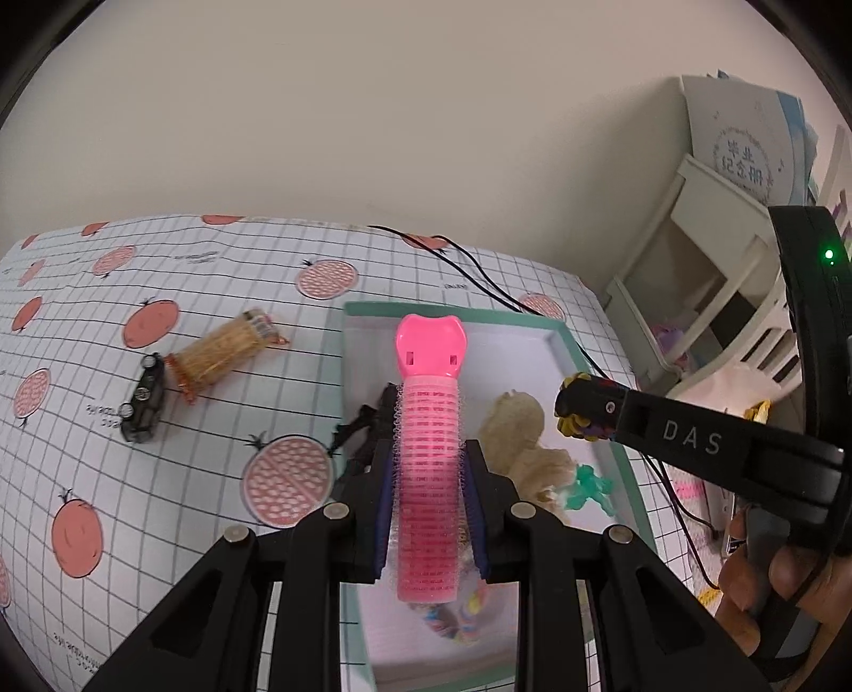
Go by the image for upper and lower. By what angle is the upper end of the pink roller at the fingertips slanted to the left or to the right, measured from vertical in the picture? Right by 2°
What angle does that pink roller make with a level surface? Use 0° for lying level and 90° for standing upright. 18°
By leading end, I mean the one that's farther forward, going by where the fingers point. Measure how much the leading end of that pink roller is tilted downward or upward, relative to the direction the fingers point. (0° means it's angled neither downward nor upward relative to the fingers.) Up by 54°
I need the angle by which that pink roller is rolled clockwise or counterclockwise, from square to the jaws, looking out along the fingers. CW by 2°
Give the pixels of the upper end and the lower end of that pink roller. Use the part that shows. x=433, y=315 and x=424, y=603
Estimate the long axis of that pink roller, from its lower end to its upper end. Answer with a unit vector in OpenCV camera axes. x=0.03, y=-0.91, z=0.41
